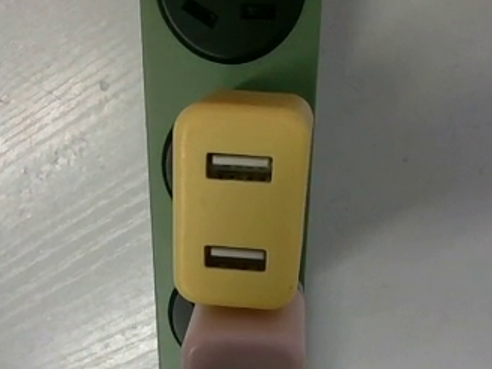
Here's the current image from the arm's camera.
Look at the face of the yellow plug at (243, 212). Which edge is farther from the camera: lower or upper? The lower edge.
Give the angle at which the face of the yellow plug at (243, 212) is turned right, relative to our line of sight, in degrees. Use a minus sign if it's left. -4
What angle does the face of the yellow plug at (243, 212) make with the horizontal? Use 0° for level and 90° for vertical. 1°.
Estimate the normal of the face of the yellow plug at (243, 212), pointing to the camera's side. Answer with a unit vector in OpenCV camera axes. (-0.06, 0.19, -0.98)
